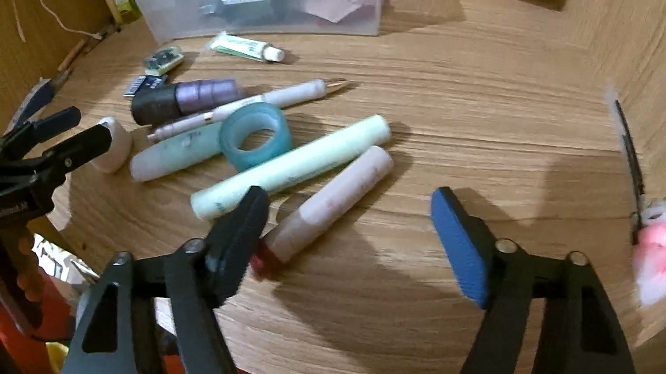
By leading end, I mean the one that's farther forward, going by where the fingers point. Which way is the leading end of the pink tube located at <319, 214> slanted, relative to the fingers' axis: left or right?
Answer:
right
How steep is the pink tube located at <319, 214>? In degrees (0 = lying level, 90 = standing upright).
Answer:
1°
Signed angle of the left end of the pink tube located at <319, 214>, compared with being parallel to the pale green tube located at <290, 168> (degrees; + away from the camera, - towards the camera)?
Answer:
-8
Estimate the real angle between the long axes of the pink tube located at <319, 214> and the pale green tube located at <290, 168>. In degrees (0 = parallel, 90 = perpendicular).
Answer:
20°
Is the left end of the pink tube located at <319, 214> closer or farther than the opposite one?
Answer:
closer
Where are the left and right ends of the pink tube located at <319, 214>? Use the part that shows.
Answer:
<249, 272> and <386, 152>
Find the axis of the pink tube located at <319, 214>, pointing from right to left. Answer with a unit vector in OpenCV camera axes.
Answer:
[-0.73, 0.64, -0.24]
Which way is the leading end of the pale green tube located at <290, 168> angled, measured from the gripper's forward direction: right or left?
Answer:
right
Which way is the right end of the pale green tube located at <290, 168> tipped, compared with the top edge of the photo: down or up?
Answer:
up
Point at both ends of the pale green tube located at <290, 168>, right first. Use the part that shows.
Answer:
<389, 127> and <191, 206>
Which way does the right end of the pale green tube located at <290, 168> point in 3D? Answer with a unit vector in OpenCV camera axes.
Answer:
[0.92, -0.39, 0.09]
